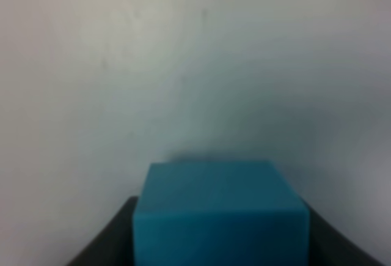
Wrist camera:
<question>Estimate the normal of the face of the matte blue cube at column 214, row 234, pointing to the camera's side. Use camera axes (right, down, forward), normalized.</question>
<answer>[0.06, 0.18, -0.98]</answer>
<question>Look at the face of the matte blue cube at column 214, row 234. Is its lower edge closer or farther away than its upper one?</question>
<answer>farther away</answer>
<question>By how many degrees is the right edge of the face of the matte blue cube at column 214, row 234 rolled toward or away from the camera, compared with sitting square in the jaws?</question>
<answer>away by 2 degrees</answer>
